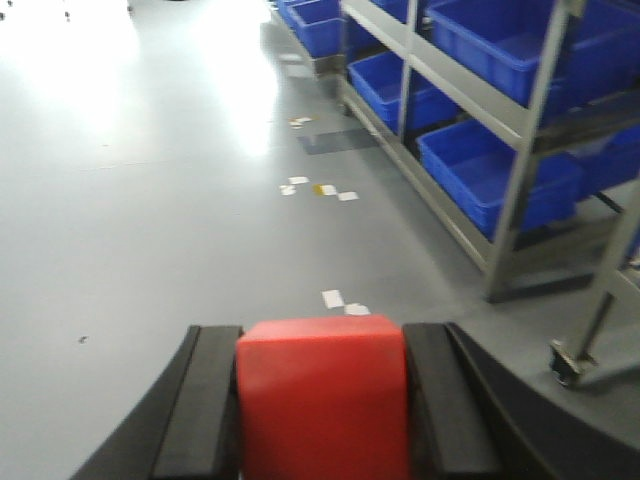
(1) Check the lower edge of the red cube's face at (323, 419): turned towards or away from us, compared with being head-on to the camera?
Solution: Away.
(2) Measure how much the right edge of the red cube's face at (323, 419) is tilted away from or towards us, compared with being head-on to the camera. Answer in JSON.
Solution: {"direction": "away", "degrees": 2}
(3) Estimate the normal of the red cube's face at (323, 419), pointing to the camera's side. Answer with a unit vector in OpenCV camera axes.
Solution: x=0.02, y=0.22, z=-0.98
